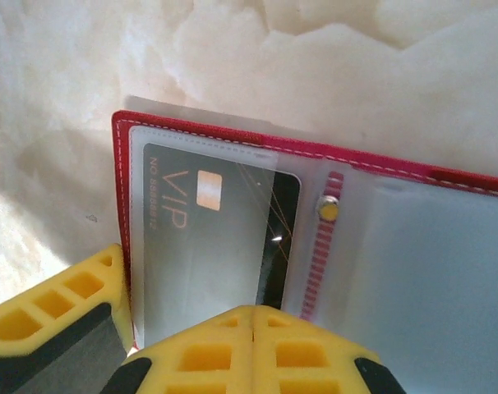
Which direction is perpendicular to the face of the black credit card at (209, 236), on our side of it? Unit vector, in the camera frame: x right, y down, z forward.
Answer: x=-0.45, y=0.24, z=-0.86
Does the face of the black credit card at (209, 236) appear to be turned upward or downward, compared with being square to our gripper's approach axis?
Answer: Up.
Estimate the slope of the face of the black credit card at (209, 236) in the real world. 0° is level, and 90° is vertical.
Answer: 3 degrees.
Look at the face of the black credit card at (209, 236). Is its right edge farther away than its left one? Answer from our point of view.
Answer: No.
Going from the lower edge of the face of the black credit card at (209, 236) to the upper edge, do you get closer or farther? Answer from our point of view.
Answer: Closer.
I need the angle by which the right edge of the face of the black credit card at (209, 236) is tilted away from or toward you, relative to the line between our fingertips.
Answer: Toward by 26 degrees.
